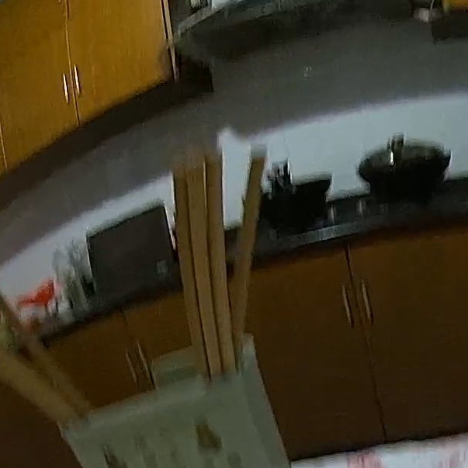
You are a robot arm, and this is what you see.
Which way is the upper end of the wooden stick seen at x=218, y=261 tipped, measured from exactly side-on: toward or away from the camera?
toward
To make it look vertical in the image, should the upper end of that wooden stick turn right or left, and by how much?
turn it 4 degrees right
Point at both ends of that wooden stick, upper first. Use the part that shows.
x=214, y=151 and x=229, y=373
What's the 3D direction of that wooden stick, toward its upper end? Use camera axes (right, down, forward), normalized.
(-0.06, -0.88, -0.46)
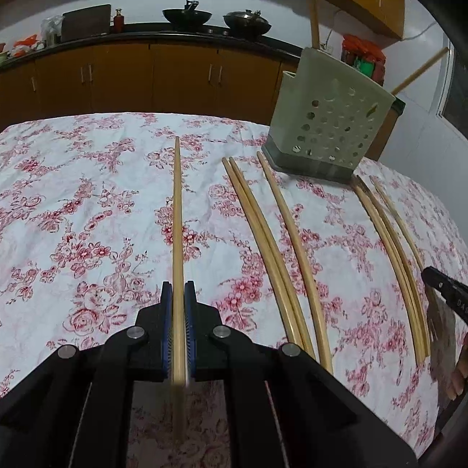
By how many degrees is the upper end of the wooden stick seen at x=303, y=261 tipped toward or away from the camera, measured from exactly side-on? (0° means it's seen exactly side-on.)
34 degrees away
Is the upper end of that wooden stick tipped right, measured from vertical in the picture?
no
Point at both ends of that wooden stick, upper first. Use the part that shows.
x=257, y=152 and x=328, y=375
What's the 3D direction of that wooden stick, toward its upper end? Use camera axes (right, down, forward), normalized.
(-0.15, -0.79, 0.60)
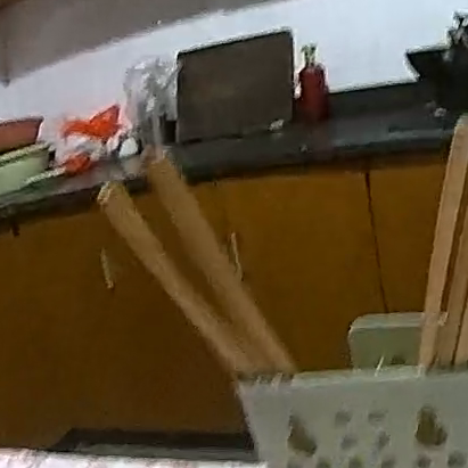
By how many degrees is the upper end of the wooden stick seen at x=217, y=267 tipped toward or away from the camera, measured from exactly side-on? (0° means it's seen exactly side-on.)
23 degrees toward
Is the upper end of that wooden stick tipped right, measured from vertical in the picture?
no
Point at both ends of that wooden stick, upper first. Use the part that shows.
x=154, y=153 and x=286, y=378
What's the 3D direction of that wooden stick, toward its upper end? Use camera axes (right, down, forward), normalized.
(-0.48, -0.81, -0.35)
